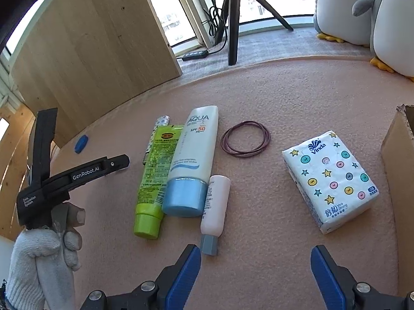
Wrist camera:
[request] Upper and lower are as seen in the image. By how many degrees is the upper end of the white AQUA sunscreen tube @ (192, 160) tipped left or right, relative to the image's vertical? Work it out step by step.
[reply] Ends: upper (206, 103); lower (181, 217)
Result: right by 12°
